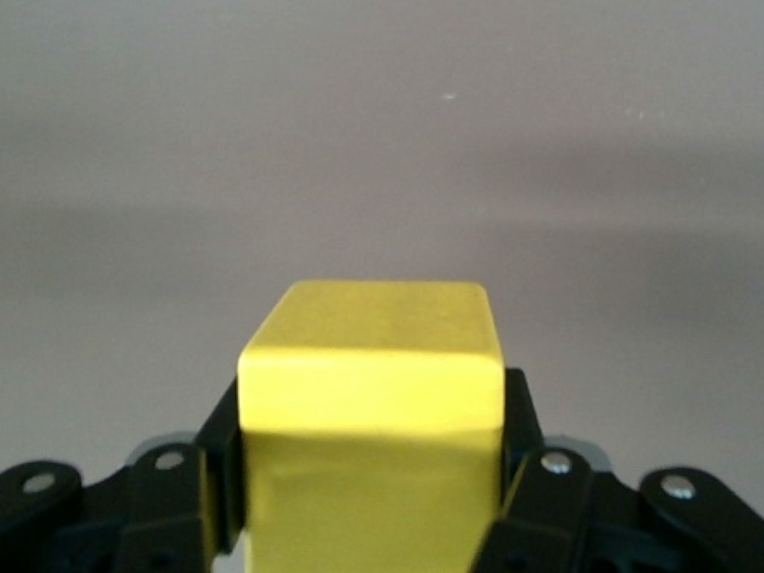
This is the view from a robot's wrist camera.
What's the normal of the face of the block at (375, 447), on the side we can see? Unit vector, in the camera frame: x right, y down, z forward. x=-0.08, y=0.30, z=-0.95
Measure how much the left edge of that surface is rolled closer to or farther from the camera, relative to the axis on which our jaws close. 1 deg farther
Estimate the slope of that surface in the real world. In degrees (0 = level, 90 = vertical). 7 deg
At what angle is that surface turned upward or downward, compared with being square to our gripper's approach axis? 0 deg
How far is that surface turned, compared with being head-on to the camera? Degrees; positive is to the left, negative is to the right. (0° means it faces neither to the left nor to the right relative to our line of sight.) 5
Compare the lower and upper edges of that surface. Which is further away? Lower
